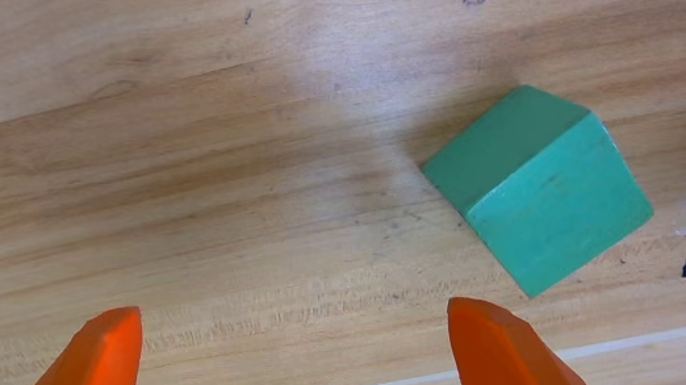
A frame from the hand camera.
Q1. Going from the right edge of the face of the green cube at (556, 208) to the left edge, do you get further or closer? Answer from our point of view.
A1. Closer.

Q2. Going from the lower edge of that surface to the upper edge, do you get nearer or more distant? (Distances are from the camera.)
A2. Nearer.

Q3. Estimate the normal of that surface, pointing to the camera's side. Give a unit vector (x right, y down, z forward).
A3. (0.16, 0.35, -0.92)

